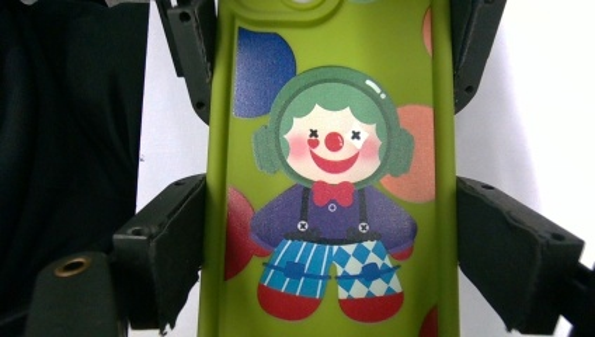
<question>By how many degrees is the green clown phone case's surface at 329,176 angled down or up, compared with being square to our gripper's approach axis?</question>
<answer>Up by 26 degrees</answer>
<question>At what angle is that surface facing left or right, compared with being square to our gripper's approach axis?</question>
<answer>0 degrees</answer>
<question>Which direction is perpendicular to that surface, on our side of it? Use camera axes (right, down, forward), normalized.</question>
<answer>[0.01, -0.15, -0.99]</answer>
